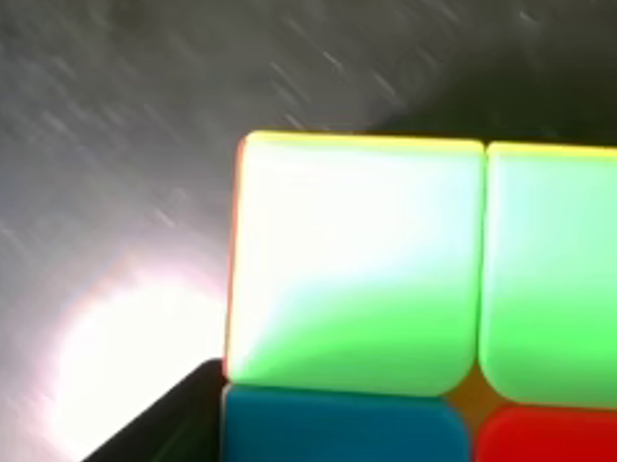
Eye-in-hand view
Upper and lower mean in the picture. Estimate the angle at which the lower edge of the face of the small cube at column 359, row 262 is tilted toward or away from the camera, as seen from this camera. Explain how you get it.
Normal (right, down, forward): (-0.22, 0.00, -0.98)
Result: away from the camera by 2 degrees
